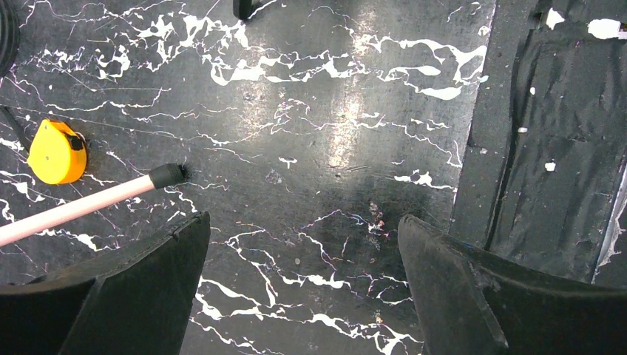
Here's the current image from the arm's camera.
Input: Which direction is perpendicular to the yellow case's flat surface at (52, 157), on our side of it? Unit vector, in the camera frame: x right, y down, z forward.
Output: [-0.24, 0.05, -0.97]
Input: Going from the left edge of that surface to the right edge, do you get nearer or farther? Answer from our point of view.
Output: nearer
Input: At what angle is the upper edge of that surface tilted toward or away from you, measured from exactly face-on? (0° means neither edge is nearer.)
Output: toward by 1 deg
